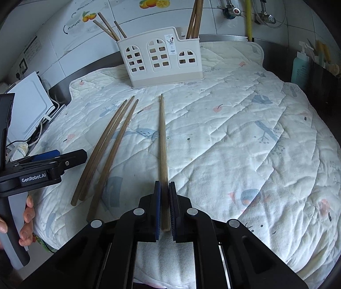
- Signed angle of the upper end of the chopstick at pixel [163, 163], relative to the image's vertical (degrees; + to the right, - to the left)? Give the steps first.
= Ends: upper [161, 94]; lower [165, 231]
Result: -2
